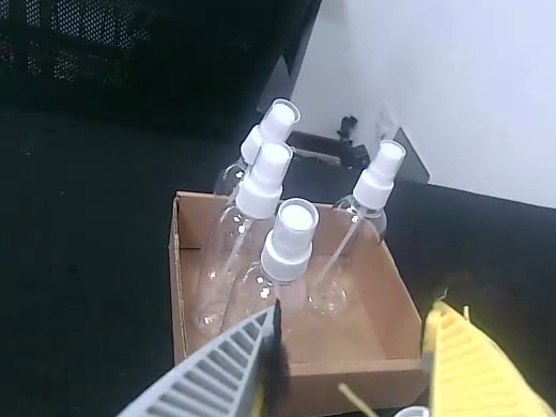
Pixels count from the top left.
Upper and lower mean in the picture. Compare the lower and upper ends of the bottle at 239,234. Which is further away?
The lower end

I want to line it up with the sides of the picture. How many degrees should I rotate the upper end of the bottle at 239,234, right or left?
Turn it 27° left

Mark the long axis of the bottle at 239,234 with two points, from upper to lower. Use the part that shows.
284,143 and 192,329

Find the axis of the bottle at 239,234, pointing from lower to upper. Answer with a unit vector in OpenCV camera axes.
x=0.38, y=-0.69, z=-0.61

